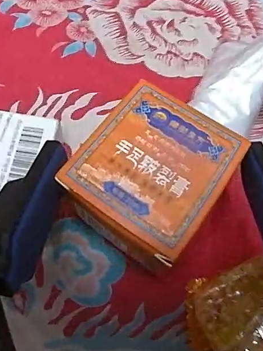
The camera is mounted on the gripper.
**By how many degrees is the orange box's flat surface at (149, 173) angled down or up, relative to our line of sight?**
up by 21 degrees

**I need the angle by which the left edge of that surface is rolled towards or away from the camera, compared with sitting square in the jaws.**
towards by 5 degrees

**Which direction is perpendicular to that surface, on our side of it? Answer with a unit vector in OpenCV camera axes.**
[0.04, -0.35, -0.94]

